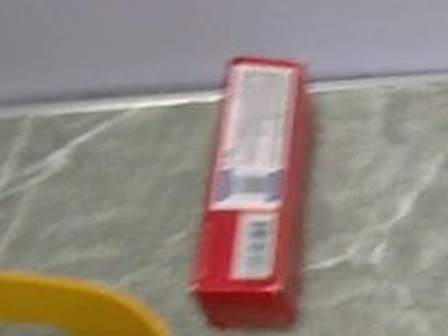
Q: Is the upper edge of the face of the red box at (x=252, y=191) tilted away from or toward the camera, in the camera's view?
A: Away
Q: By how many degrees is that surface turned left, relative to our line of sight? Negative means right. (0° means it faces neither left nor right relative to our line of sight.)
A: 7
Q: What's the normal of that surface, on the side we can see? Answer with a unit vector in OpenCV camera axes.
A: x=-0.12, y=-0.67, z=-0.74
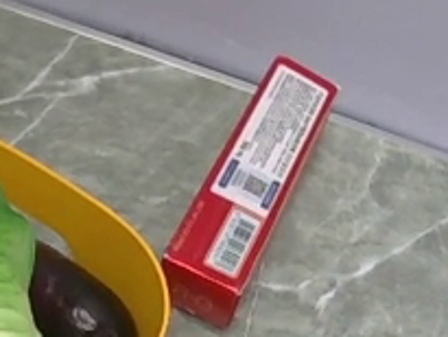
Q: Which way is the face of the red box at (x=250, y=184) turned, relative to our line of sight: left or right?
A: Right
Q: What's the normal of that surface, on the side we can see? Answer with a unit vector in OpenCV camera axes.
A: x=0.28, y=-0.63, z=-0.72
